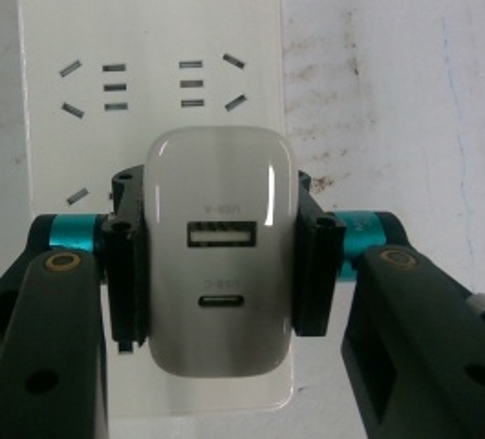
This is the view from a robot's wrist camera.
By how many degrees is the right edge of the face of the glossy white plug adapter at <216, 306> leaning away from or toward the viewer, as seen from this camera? 4 deg away from the viewer
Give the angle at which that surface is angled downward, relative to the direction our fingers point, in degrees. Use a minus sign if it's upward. -5
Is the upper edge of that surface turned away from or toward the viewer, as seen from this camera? toward the viewer
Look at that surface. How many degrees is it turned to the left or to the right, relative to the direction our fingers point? 2 deg to the left
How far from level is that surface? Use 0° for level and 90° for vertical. 11 deg
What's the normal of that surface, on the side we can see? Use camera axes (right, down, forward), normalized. (0.13, 0.23, -0.97)
